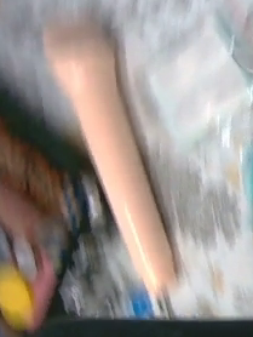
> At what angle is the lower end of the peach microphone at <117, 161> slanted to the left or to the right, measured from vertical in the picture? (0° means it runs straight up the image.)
right by 18°
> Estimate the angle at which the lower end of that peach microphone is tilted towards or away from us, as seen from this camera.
0°
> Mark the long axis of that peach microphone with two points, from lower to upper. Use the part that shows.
<161, 291> and <71, 21>
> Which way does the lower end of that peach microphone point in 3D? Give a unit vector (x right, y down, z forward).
[0.29, 0.96, 0.01]
